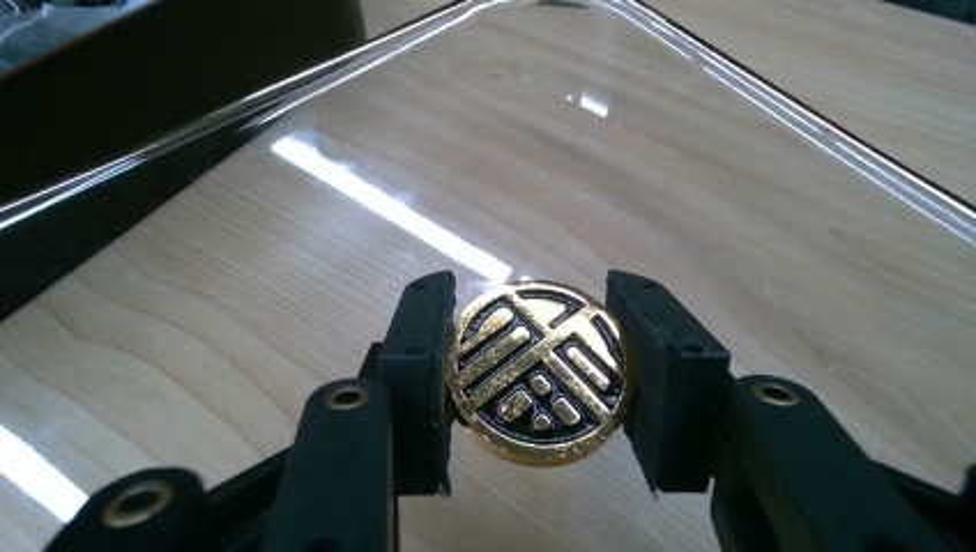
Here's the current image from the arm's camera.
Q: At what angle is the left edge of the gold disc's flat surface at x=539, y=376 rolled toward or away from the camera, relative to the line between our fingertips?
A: 2° away.
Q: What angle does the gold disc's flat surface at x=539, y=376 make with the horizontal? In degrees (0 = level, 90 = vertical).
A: 6°.
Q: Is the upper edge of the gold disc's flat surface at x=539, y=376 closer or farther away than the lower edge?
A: Farther away.
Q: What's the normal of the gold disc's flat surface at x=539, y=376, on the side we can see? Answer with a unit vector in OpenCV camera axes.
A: (-0.03, -0.47, -0.88)
